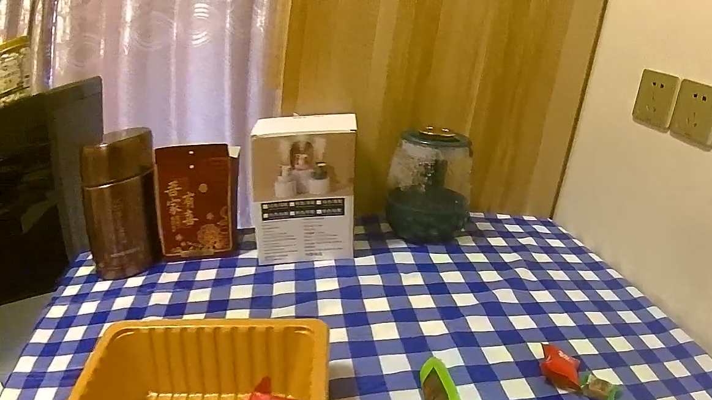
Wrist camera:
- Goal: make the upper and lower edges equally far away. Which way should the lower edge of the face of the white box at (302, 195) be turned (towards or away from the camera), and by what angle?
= turn it towards the camera by 19°
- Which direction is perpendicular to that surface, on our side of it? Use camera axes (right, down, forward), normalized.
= (0.05, 0.33, -0.94)
